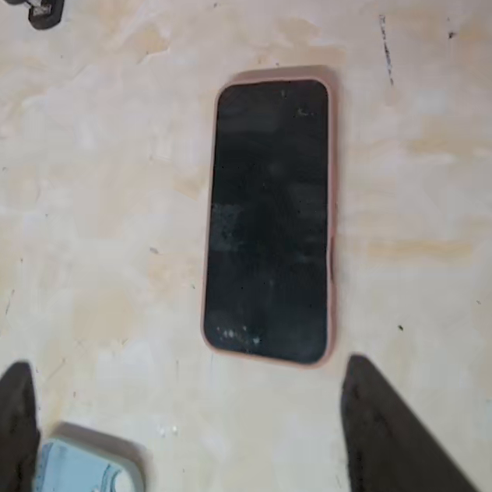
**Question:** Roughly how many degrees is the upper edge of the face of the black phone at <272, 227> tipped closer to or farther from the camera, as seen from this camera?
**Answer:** 5 degrees farther

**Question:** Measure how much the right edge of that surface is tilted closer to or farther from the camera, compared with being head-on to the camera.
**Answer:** 17 degrees closer

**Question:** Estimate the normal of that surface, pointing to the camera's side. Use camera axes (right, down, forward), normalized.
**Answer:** (-0.34, -0.05, -0.94)

